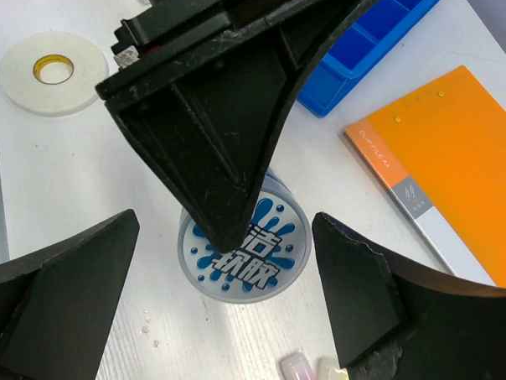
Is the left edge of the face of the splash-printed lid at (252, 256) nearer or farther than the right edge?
Nearer.
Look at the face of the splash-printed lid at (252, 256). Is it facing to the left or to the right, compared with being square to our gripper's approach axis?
Right.
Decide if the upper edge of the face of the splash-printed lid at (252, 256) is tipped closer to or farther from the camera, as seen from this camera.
Closer.
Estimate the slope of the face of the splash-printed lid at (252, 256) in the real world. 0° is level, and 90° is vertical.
45°.
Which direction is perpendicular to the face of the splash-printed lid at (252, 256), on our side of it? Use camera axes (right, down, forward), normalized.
[0.17, 0.42, -0.89]
